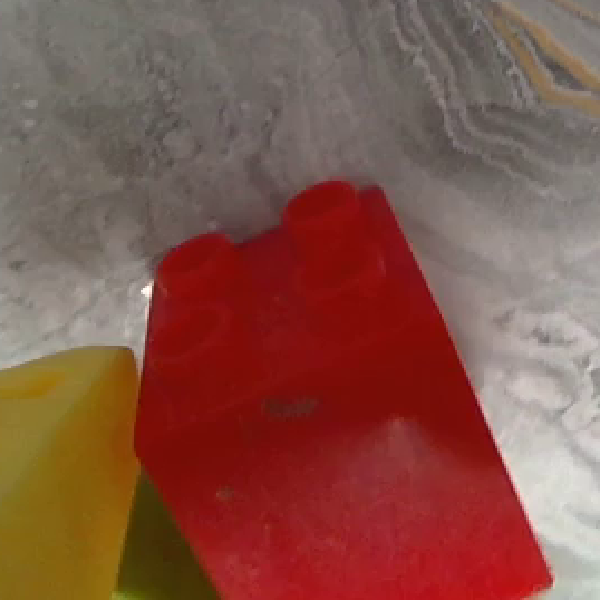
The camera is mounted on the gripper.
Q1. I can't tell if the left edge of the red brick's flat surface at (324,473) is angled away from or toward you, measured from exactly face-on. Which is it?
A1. toward

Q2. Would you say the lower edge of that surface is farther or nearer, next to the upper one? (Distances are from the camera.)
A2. farther

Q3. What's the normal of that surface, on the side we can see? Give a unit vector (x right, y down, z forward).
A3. (0.10, 0.48, -0.87)

